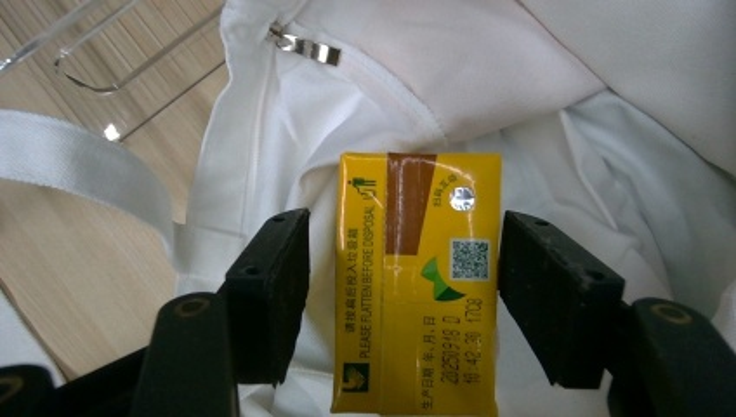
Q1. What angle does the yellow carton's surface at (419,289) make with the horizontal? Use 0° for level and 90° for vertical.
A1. 4 deg

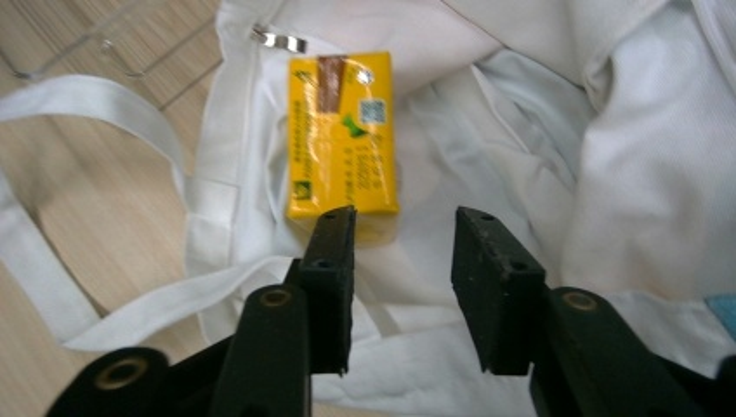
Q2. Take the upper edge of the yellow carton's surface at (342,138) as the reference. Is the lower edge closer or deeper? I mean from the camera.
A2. Closer

